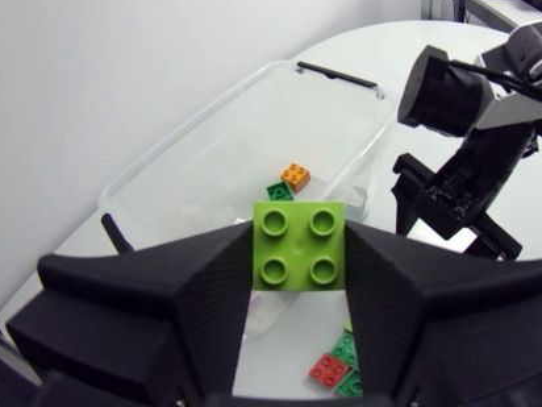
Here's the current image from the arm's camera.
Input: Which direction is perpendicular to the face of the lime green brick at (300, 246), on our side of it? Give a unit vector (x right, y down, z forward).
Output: x=-0.05, y=-0.17, z=-0.98
